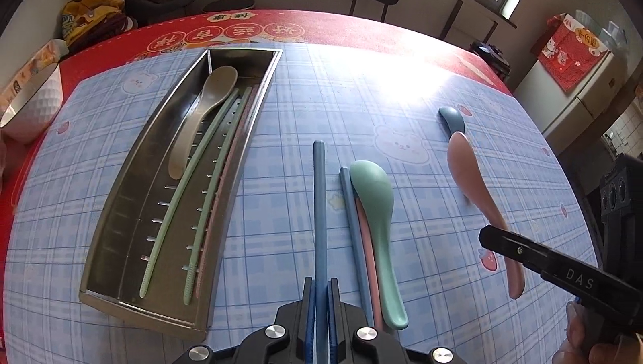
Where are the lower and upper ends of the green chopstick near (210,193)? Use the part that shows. (186,305) and (250,86)
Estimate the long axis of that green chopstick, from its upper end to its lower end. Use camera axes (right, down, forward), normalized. [-0.06, 0.83, -0.56]
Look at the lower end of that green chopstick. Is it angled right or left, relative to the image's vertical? Left
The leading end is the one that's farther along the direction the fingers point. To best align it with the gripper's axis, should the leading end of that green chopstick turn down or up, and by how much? Turn it down by 50 deg
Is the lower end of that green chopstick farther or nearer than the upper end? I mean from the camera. Nearer
